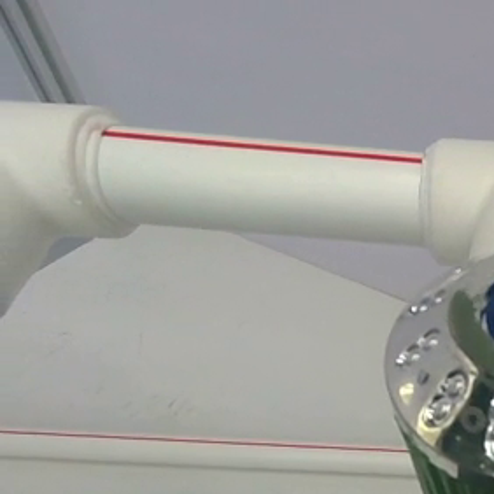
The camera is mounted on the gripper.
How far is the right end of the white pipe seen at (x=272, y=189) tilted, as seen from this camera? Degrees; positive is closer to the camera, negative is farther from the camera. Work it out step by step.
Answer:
Ends: right (x=423, y=203); left (x=95, y=173)
Axis, left to right (right, down, forward): x=0.93, y=0.04, z=-0.37
Result: 21
